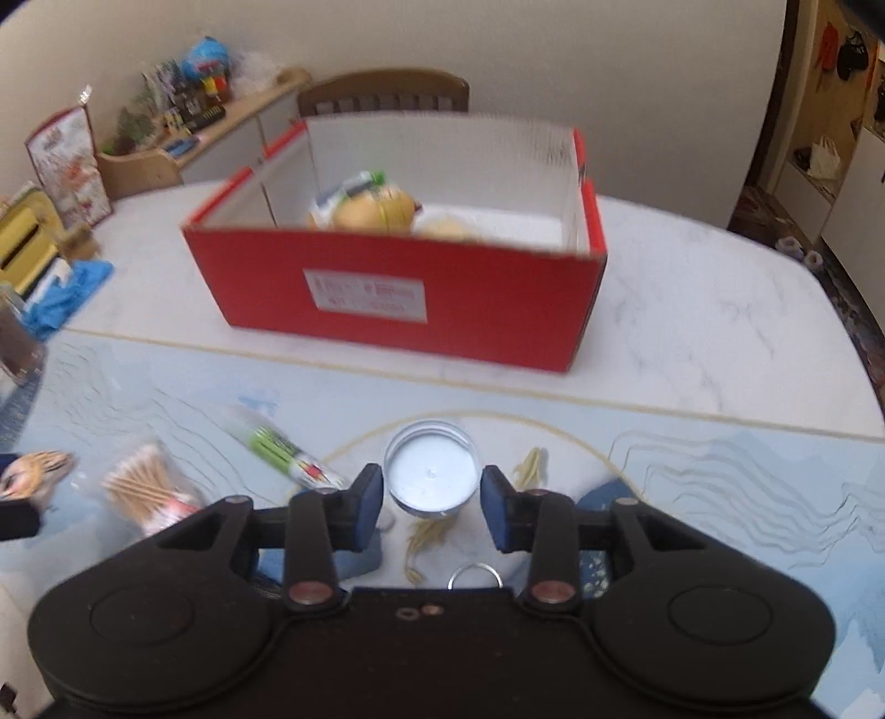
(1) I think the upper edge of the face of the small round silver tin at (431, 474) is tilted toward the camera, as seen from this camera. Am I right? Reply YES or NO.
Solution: NO
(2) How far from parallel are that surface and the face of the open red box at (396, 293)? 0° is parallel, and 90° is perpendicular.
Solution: 90 degrees
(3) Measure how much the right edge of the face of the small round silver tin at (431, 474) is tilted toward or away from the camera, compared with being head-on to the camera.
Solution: Away from the camera by 1 degree
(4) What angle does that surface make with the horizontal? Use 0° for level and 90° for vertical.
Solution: 6 degrees
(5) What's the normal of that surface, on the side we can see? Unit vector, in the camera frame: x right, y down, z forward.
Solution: [0.04, -0.56, -0.83]
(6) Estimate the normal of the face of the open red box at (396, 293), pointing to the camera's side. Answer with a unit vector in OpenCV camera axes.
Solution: [-0.21, 0.80, -0.56]
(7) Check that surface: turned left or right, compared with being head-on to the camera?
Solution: Left
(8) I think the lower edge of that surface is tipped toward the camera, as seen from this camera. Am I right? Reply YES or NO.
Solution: NO
